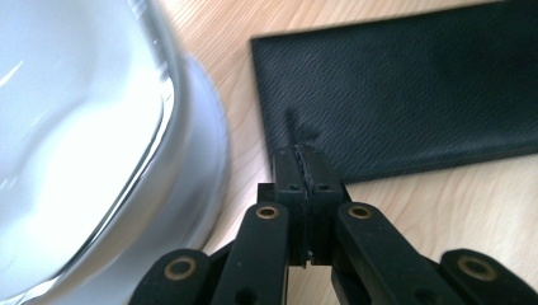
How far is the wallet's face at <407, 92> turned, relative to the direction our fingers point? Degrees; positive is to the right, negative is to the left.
-2
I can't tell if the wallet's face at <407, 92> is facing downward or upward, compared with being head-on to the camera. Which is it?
upward
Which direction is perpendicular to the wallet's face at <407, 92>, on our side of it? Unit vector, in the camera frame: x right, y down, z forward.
x=-0.03, y=-0.31, z=-0.95
